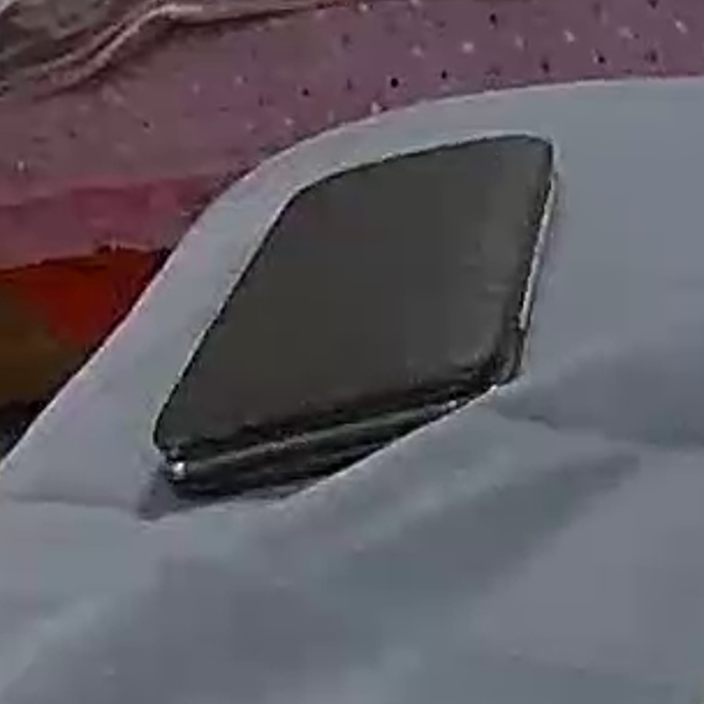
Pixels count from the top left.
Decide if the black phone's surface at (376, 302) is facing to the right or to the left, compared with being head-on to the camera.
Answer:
Left
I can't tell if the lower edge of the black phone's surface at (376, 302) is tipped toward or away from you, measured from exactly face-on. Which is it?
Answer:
Toward
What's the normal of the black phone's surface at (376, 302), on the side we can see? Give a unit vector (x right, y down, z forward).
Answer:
x=-0.26, y=-0.87, z=-0.41
